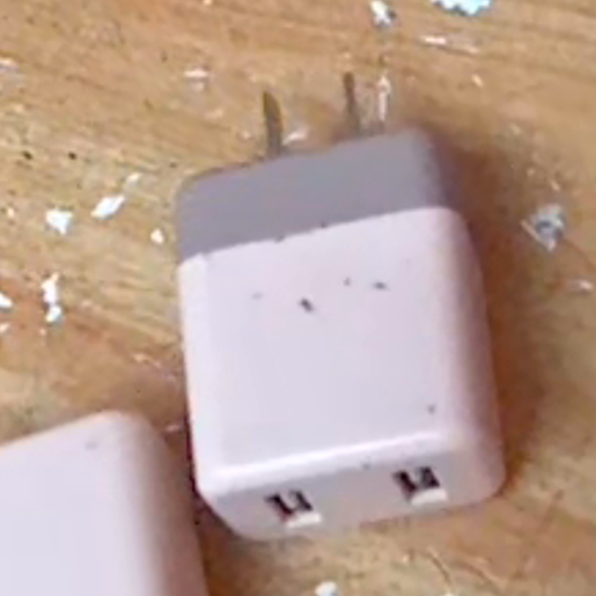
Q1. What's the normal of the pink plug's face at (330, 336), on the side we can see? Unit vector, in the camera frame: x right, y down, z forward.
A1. [-0.25, -0.36, -0.90]

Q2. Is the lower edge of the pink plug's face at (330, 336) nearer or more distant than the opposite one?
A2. nearer

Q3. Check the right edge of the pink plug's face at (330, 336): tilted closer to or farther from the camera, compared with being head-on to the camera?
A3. closer

